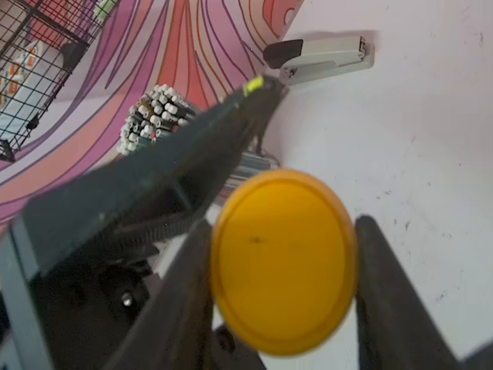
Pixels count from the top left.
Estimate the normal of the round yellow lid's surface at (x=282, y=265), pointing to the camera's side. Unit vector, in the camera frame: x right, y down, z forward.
x=-0.17, y=0.08, z=-0.98
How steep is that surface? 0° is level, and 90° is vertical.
42 degrees
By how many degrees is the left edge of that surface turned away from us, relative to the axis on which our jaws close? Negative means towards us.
4
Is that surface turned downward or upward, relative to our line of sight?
down
